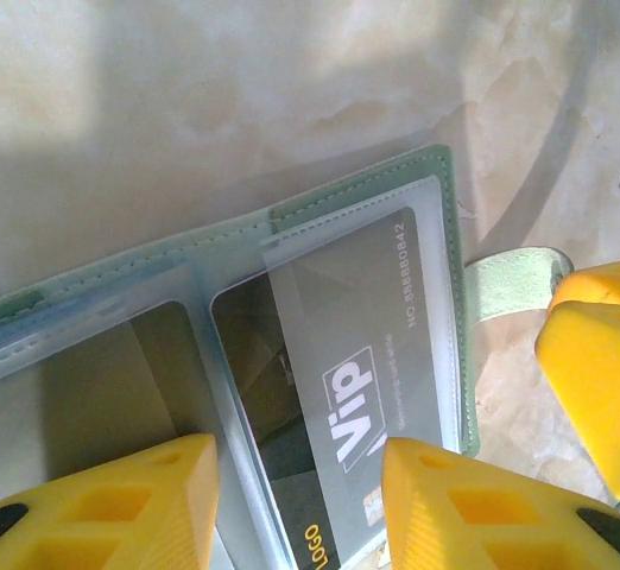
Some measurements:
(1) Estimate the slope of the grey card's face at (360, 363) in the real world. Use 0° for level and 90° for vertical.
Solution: 1°
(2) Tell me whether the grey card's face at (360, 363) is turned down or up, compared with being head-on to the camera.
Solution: down
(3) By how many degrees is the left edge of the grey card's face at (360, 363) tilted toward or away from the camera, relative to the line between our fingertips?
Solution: toward by 35°
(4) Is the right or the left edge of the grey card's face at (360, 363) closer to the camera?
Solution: left
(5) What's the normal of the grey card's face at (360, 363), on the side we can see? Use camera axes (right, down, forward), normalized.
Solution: x=0.60, y=0.19, z=-0.78
